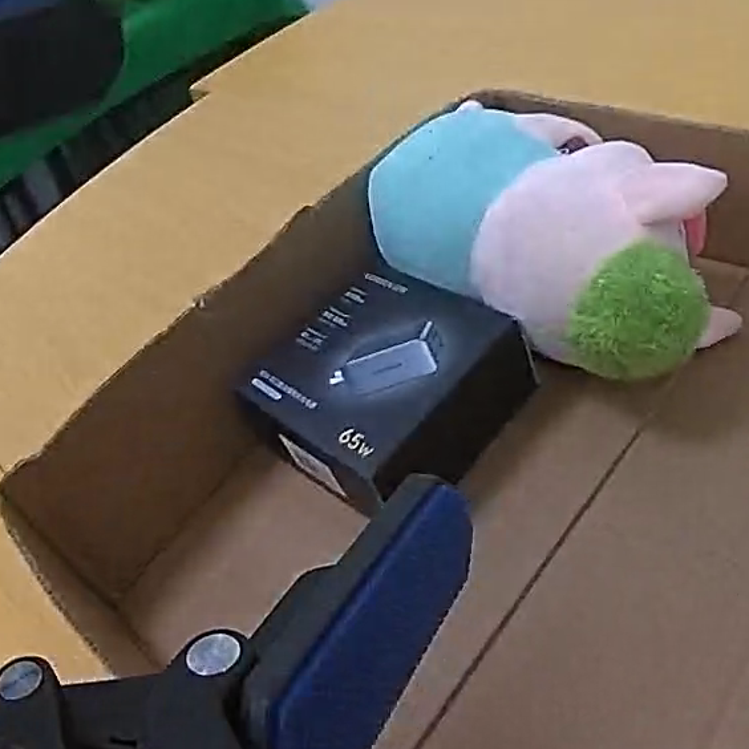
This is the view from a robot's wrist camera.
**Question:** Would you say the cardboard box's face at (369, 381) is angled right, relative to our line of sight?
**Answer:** no

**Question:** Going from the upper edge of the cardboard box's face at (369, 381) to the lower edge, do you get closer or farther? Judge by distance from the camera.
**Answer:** closer

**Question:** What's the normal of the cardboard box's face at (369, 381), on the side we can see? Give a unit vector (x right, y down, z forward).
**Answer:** [-0.34, -0.67, -0.66]

